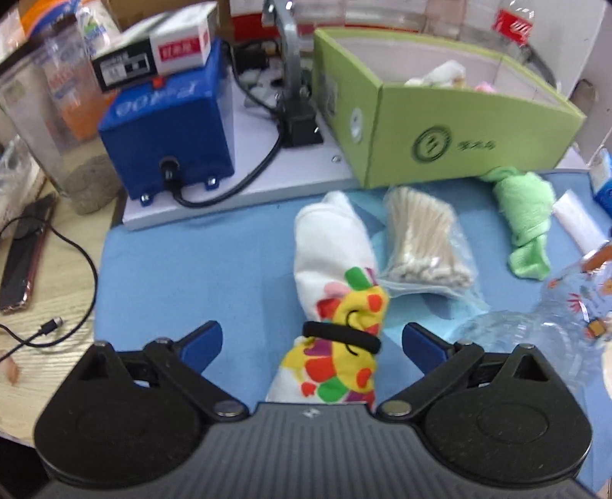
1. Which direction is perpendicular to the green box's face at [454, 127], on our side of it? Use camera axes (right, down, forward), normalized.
(0.23, 0.81, -0.54)
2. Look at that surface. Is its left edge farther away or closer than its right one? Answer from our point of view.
Closer.
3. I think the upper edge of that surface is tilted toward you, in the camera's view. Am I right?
Yep.
